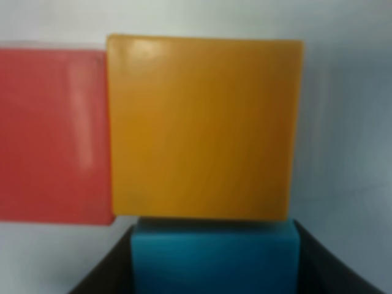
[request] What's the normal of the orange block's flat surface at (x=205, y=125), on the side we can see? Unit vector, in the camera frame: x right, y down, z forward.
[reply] (-0.03, 0.28, -0.96)
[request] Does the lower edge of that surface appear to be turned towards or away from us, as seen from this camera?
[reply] away from us
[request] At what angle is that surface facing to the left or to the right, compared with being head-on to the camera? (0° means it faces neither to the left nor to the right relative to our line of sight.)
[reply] 0°
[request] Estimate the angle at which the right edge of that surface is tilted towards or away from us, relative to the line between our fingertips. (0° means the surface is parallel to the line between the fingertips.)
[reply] towards us by 3°
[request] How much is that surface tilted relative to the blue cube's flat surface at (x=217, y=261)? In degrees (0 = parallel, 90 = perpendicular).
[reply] 2°
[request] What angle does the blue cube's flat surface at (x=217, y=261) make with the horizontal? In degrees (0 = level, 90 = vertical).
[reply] 2°
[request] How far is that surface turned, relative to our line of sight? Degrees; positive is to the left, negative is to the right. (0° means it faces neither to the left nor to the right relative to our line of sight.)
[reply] -3
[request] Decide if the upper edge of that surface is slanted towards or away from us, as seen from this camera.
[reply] towards us
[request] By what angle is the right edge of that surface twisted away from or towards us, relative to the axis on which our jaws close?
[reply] towards us by 2°
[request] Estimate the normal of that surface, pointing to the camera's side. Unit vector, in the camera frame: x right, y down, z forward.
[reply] (-0.01, 0.26, -0.96)
